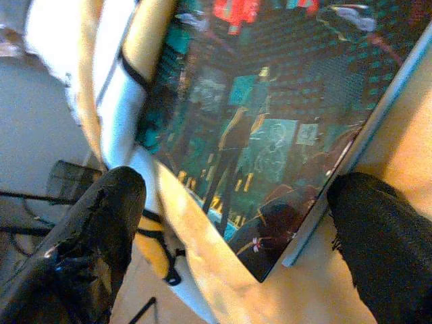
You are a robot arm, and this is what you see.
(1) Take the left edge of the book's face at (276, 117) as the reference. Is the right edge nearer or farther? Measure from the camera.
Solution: nearer
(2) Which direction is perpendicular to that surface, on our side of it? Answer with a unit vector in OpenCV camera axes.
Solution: (-0.75, -0.07, -0.66)
